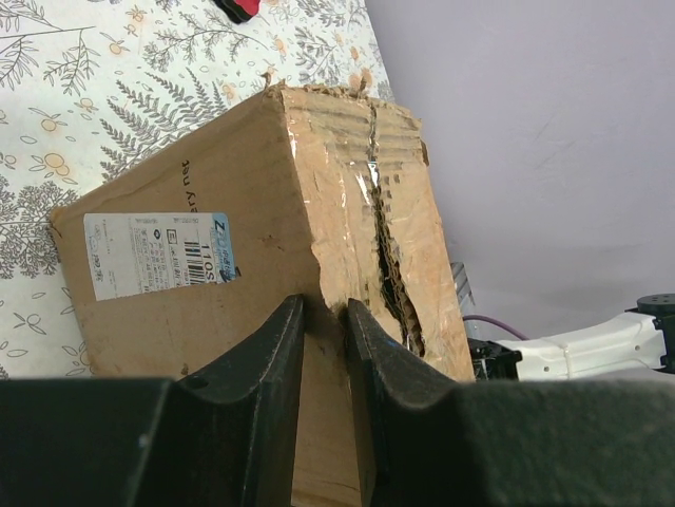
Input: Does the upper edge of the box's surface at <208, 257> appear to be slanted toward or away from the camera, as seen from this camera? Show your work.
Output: Normal (right, down, forward): [-0.55, 0.20, -0.81]
Result: toward the camera
